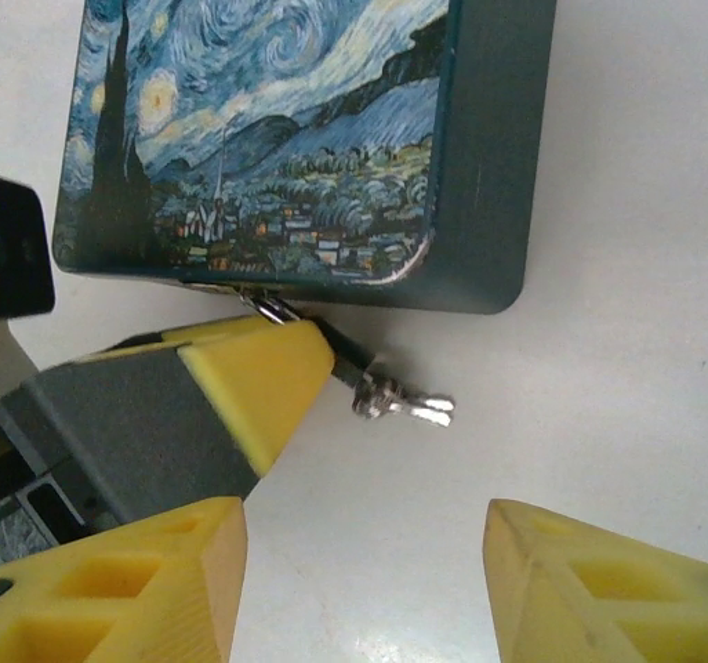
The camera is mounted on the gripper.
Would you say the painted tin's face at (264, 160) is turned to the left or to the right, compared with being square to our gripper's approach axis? Left
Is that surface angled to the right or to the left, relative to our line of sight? Left
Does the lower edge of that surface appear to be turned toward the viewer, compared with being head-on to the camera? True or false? True
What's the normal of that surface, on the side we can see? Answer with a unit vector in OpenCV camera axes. x=-0.57, y=-0.09, z=-0.82
